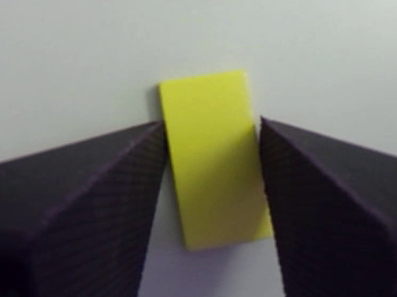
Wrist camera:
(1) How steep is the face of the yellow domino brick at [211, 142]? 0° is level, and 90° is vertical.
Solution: 7 degrees
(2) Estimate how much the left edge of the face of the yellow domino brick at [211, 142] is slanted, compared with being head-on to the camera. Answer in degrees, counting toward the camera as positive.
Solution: 7
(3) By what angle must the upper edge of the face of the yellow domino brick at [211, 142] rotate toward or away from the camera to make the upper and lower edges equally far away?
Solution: turn it away from the camera by 11 degrees
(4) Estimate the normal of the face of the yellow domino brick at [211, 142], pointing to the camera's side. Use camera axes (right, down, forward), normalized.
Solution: x=0.10, y=0.21, z=-0.97
